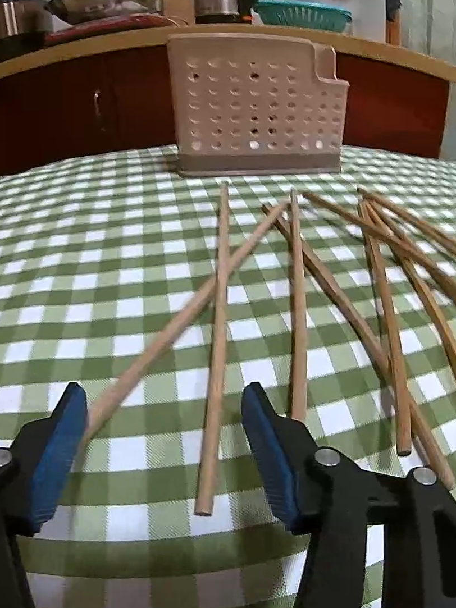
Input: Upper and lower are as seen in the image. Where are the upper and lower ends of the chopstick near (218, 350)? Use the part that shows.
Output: (224, 182) and (203, 515)
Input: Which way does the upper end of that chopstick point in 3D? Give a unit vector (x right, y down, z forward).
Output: x=0.02, y=-0.68, z=0.74
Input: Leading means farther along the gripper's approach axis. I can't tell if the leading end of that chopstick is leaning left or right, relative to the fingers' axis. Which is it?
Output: right
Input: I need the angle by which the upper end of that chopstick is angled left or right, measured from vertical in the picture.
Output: 4° right
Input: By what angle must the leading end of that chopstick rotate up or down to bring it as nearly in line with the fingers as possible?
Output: turn it 28° down
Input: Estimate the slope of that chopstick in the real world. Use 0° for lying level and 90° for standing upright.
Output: 1°
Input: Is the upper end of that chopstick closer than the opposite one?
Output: no
